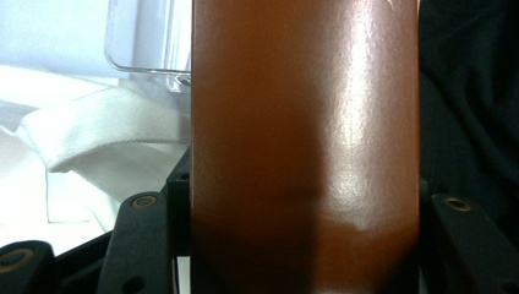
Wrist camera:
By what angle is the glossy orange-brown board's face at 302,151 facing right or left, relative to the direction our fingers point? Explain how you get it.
Normal (right, down, forward): (-0.06, 0.03, -1.00)
Fingers: (0.00, -0.30, 0.95)
Result: 3 deg left.
